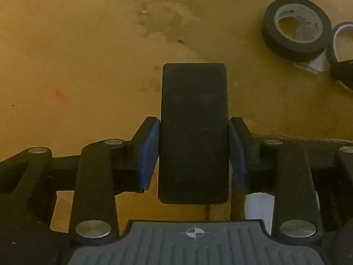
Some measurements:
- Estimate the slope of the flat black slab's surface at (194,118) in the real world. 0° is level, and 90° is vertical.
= 11 degrees
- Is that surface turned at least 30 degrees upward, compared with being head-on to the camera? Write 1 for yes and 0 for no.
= 0
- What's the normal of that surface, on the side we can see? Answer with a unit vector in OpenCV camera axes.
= (-0.02, -0.25, -0.97)
